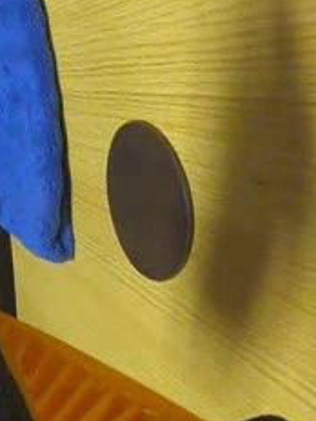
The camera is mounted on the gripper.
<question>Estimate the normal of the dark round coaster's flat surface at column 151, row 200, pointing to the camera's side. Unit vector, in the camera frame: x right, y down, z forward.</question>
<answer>[-0.81, 0.23, -0.53]</answer>
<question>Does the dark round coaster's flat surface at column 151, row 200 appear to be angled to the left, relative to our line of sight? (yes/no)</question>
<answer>Yes</answer>
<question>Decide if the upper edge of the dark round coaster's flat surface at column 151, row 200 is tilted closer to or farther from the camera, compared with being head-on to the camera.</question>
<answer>Closer</answer>
